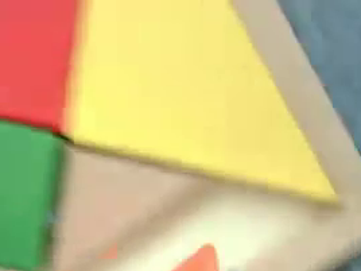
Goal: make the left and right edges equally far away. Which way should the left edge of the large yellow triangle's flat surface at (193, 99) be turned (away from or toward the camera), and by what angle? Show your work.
Normal (right, down, forward): [0.06, -0.05, -1.00]
Result: turn it away from the camera by 5°
